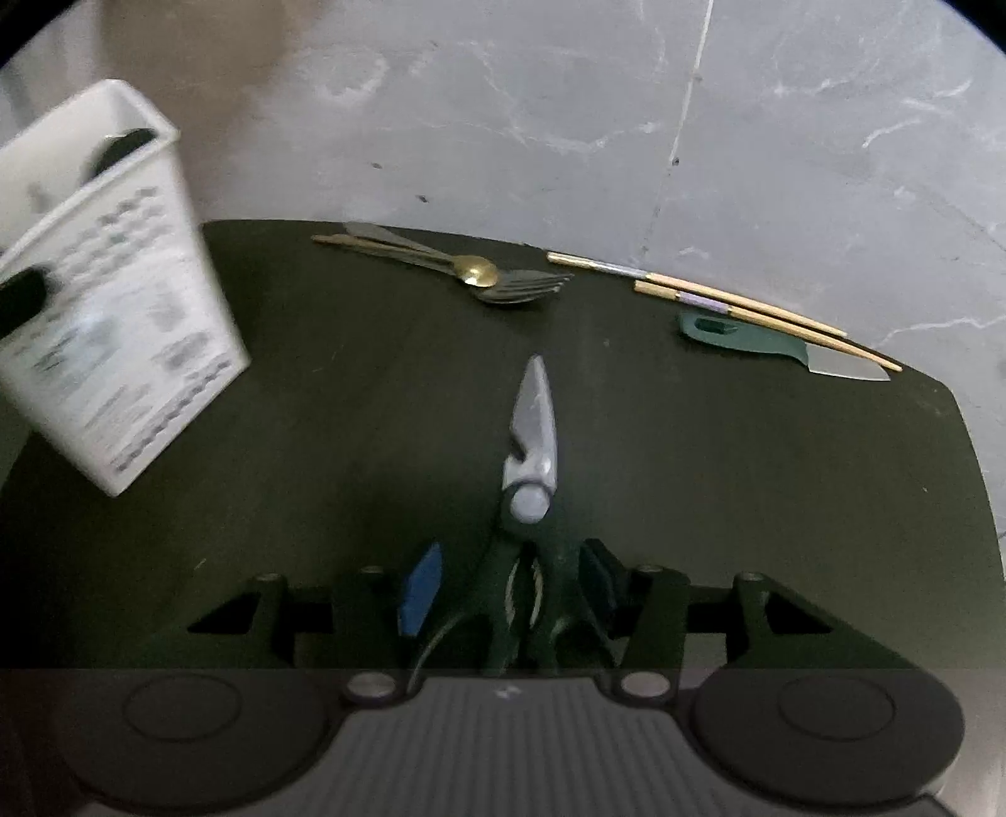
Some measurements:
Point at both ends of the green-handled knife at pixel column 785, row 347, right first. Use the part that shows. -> column 889, row 380 and column 678, row 320
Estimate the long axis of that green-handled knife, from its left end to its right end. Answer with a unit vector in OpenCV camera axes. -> x=0.99, y=0.14, z=0.02
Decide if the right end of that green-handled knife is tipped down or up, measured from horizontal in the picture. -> down
